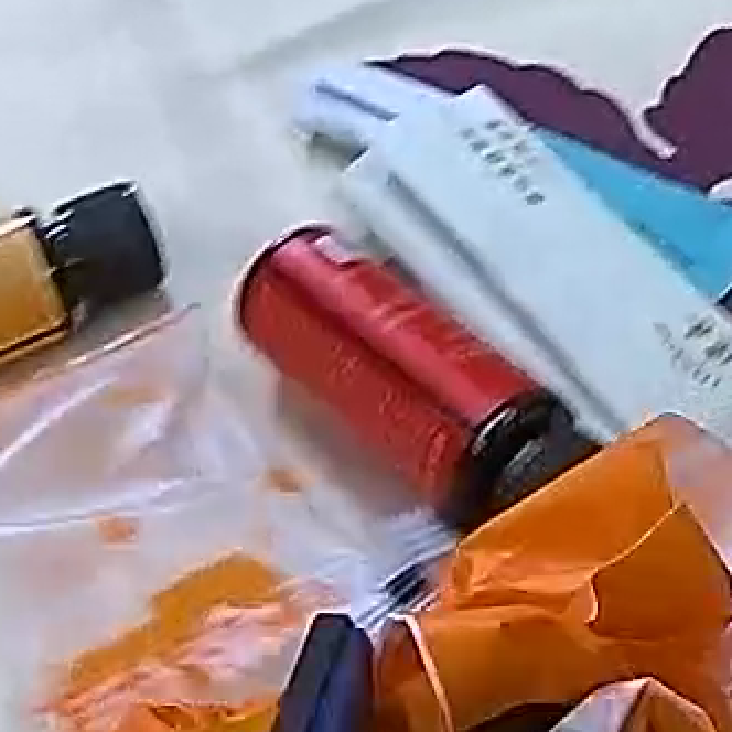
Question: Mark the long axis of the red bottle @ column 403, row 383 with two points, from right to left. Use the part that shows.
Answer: column 551, row 506 and column 256, row 259

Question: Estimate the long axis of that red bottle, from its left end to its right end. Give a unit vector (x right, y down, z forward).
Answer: (0.64, 0.54, -0.55)

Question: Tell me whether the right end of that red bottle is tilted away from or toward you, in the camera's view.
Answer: Toward.

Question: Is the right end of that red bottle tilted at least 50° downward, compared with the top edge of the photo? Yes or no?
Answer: No.

